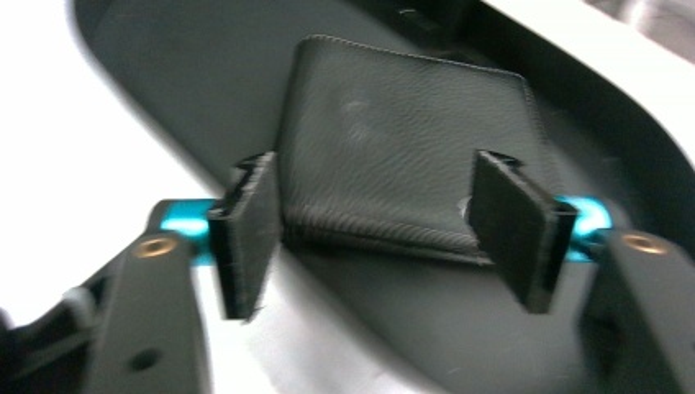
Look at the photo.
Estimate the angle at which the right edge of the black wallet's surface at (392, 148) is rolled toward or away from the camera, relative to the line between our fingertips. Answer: away from the camera by 6 degrees
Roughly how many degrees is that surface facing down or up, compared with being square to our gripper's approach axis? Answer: up by 41 degrees
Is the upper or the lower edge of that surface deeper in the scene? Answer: the upper edge
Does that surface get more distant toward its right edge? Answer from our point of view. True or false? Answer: true
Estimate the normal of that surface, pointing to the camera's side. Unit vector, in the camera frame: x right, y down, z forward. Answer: x=0.11, y=-0.40, z=-0.91
